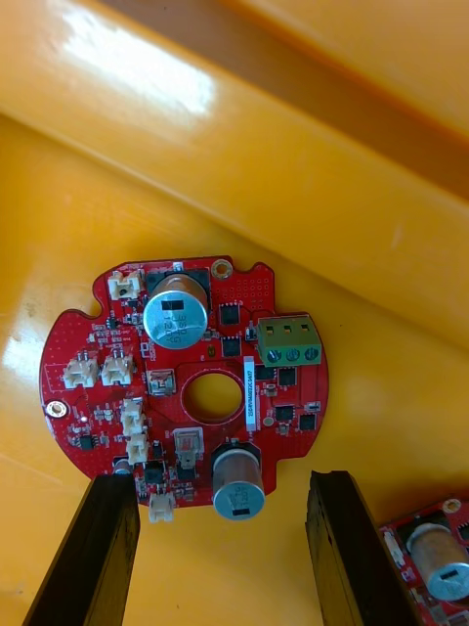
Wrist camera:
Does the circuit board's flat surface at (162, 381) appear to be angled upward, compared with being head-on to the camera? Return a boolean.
False

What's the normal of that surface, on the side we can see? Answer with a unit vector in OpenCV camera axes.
[0.07, 0.36, -0.93]

